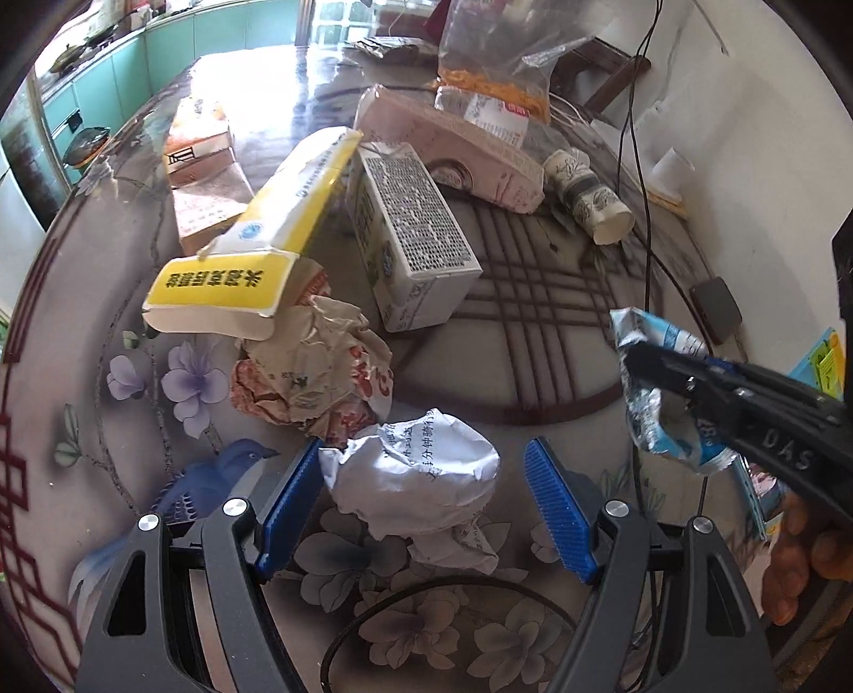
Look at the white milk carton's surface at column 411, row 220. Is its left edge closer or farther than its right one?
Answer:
closer
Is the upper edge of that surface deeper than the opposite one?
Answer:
yep
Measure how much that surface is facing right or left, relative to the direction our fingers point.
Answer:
19 degrees right
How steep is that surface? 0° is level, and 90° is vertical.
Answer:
1 degree
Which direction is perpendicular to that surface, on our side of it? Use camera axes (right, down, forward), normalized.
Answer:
[0.27, -0.41, -0.87]
